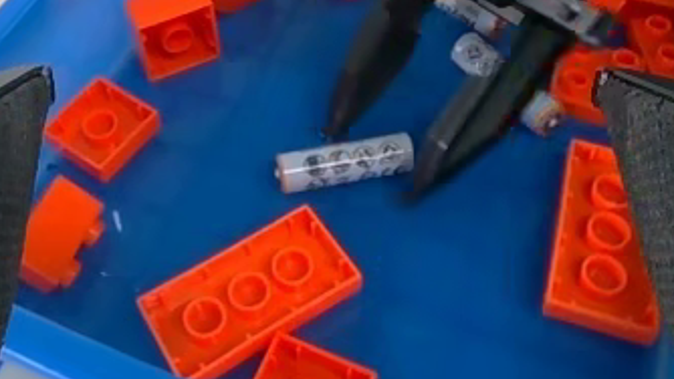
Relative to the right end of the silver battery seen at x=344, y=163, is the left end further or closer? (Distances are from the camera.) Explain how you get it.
Ends: left x=275, y=175; right x=414, y=152
Axis, right to left (right, down, forward): [-0.97, 0.17, -0.17]
Result: closer
